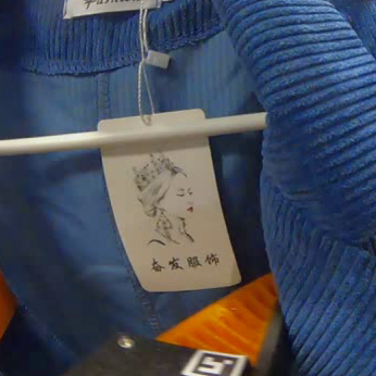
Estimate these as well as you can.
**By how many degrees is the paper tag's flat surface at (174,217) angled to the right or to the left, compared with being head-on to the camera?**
12° to the left

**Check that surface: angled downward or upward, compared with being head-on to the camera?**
downward

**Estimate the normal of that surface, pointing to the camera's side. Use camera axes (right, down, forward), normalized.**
[-0.16, 0.23, -0.96]

